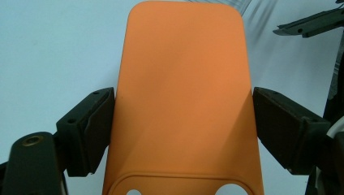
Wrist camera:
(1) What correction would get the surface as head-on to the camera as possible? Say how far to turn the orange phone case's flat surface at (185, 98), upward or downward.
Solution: turn it downward by 19 degrees
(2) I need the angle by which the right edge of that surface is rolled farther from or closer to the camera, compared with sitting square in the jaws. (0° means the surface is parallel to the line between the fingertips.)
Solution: farther from the camera by 1 degree
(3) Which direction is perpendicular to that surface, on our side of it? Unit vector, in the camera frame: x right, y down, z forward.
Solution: x=0.02, y=-0.33, z=-0.95
